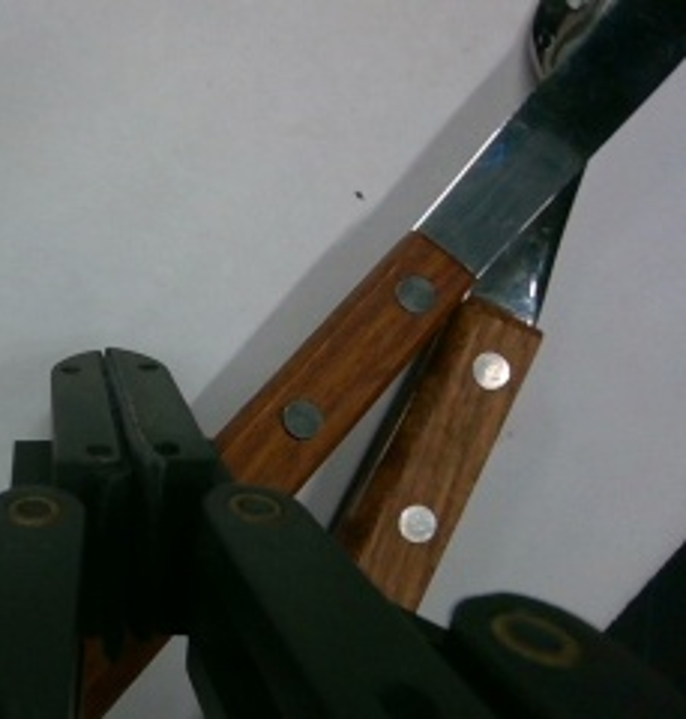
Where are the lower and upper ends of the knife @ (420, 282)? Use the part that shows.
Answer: (239, 479) and (681, 2)
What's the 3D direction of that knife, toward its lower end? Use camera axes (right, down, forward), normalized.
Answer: x=-0.60, y=0.71, z=-0.38
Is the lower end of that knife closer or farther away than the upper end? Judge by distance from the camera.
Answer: Closer.
